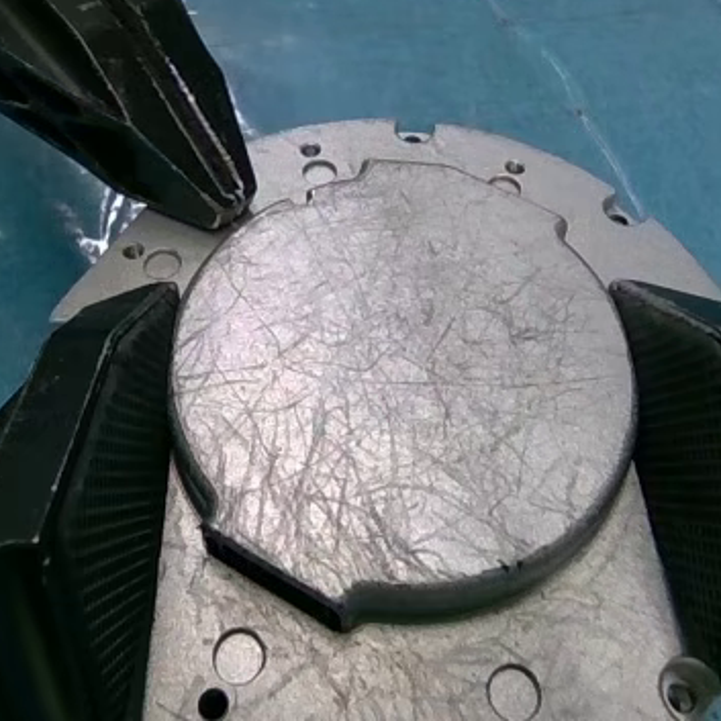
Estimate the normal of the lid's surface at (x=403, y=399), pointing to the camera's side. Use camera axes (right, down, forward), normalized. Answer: x=0.04, y=-0.55, z=-0.83
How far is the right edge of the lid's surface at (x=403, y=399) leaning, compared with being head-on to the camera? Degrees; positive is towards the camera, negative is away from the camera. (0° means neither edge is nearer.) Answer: -6
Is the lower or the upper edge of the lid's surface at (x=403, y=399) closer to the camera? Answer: The lower edge
